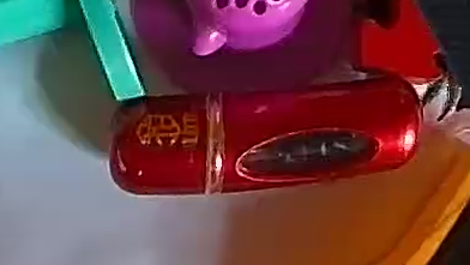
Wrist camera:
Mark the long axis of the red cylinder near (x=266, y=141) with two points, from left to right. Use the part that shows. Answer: (x=108, y=147) and (x=422, y=118)
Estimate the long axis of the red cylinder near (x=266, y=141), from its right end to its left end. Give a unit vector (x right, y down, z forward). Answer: [-0.99, 0.04, -0.12]
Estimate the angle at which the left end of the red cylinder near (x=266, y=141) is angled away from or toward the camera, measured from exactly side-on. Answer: 9° toward the camera
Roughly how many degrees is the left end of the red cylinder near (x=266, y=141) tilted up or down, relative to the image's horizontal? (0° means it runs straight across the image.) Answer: 5° down
